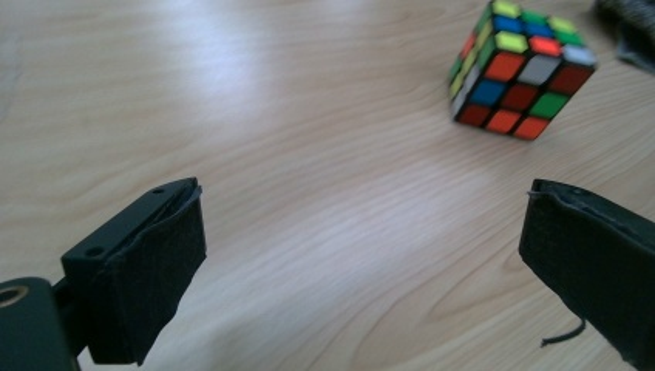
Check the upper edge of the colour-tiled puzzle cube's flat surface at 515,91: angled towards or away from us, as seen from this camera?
towards us
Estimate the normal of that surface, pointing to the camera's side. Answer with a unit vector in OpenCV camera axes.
[-0.22, 0.77, -0.60]
